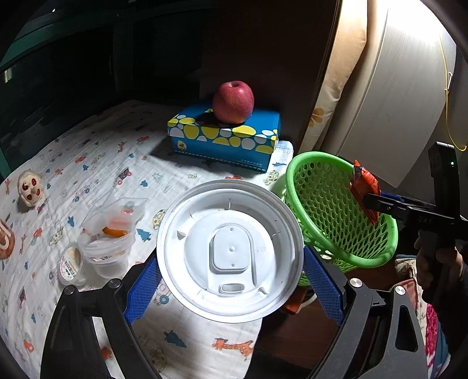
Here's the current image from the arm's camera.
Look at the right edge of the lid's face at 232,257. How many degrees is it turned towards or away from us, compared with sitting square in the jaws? Away by 4°.
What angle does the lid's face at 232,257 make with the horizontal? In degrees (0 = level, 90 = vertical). 11°.
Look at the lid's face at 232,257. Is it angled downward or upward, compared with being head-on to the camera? Up.
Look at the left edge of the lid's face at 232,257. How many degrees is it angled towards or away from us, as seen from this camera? Towards by 5°.
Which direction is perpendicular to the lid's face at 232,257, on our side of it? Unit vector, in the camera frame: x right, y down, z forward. [0.09, -0.54, -0.83]
